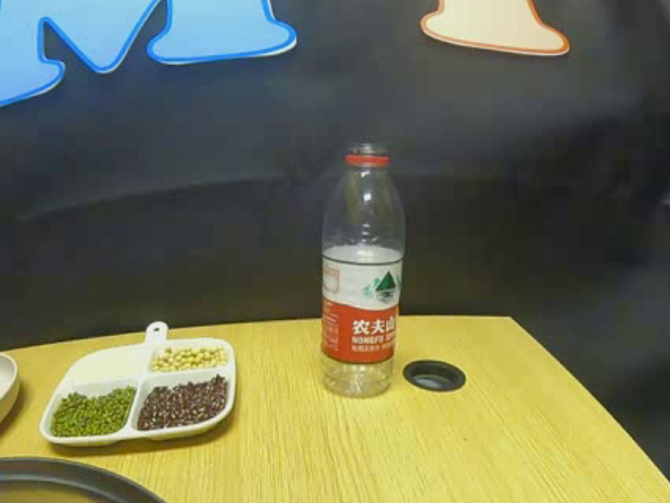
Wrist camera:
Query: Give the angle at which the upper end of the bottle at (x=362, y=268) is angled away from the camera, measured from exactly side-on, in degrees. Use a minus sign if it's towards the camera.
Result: -3
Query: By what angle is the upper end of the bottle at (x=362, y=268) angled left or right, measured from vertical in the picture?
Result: Right by 4°
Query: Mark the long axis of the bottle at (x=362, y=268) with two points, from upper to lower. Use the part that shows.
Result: (x=368, y=143) and (x=351, y=395)
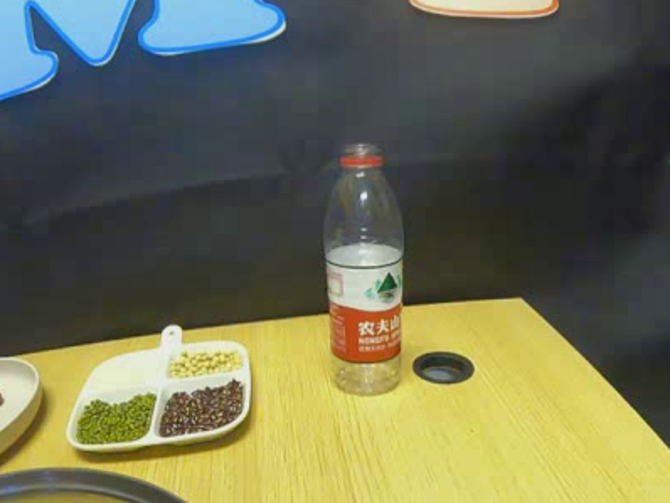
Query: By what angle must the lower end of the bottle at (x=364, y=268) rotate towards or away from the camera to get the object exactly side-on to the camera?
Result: Turn it towards the camera by 5°
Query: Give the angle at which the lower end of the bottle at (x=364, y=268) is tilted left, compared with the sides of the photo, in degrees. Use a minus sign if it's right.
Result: 0
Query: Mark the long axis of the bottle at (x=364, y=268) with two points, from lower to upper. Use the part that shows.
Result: (x=363, y=394) and (x=362, y=143)
